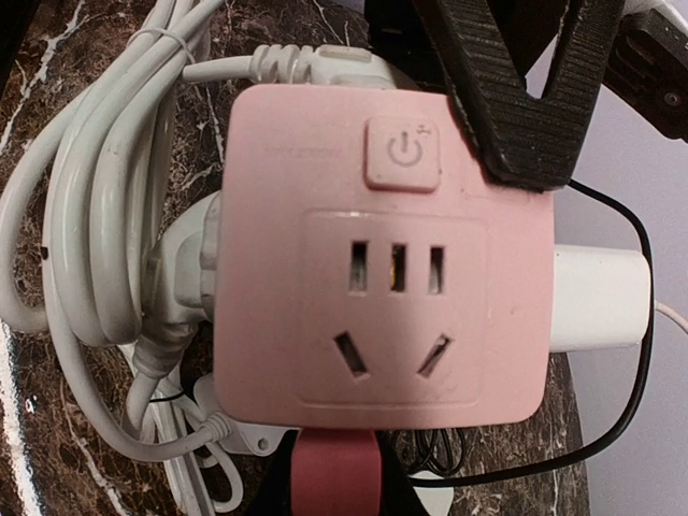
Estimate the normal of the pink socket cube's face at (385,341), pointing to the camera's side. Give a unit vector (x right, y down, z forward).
x=0.03, y=-0.01, z=-1.00
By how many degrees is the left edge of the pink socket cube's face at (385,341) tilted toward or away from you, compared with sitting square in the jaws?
0°
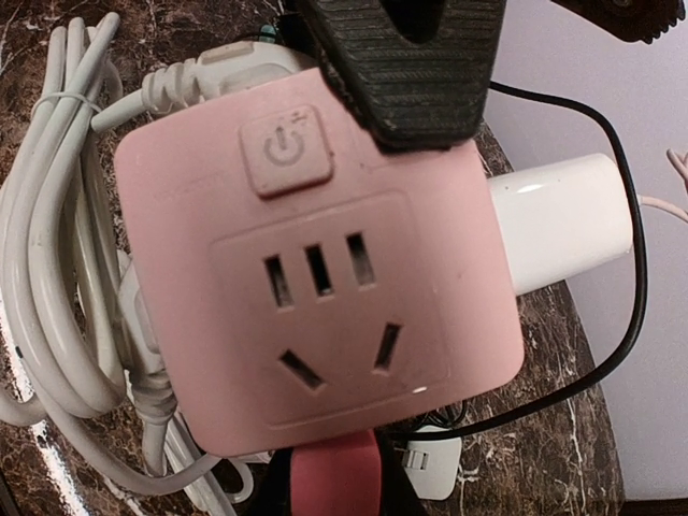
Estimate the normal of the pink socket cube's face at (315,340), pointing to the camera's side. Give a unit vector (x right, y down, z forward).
x=0.04, y=0.11, z=-0.99
